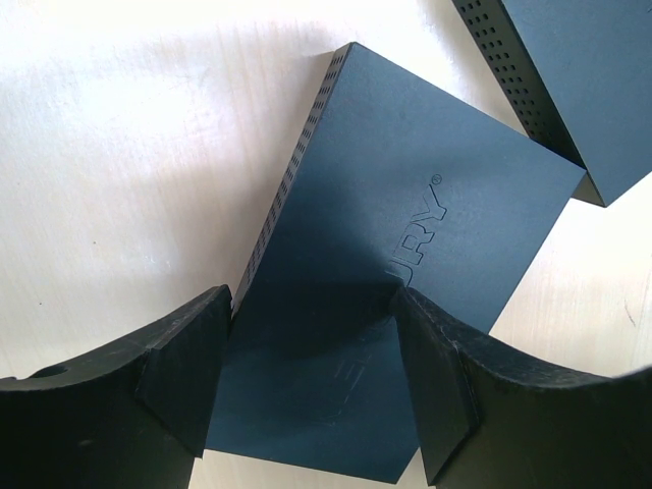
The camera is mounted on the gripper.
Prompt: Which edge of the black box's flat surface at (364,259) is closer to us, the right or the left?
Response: the left edge

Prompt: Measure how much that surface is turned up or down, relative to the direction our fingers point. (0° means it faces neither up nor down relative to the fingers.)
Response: 31° up

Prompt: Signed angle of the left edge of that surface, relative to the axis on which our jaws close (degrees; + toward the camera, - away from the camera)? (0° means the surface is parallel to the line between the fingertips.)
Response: 10

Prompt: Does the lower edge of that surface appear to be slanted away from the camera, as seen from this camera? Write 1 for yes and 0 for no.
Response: 1

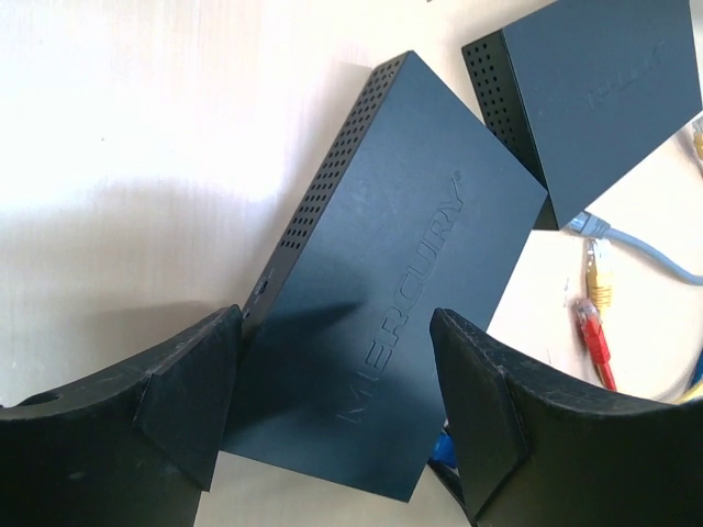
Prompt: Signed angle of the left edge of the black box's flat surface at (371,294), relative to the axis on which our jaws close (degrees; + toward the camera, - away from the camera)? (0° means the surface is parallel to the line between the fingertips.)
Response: 30

